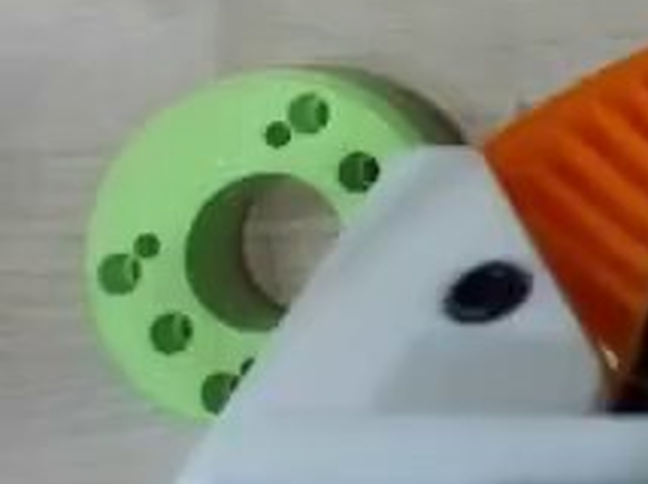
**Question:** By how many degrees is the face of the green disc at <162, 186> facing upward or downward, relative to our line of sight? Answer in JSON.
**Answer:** {"direction": "down", "degrees": 3}

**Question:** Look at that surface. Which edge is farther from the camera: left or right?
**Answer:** The left edge.

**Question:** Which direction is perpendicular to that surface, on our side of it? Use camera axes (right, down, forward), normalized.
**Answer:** x=-0.49, y=0.10, z=-0.87

